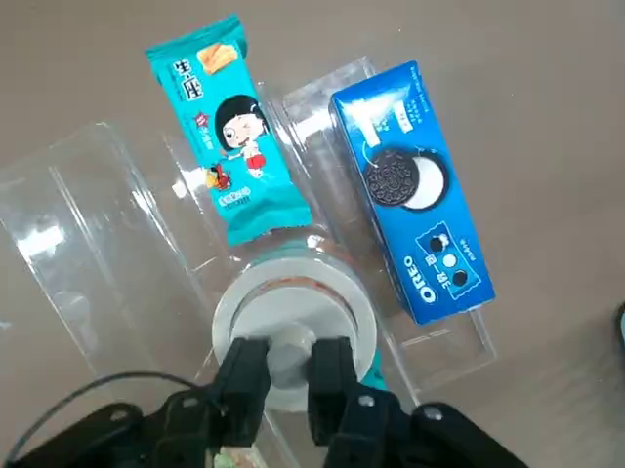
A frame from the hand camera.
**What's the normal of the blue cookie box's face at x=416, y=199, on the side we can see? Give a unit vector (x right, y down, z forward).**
[-0.01, 0.13, -0.99]

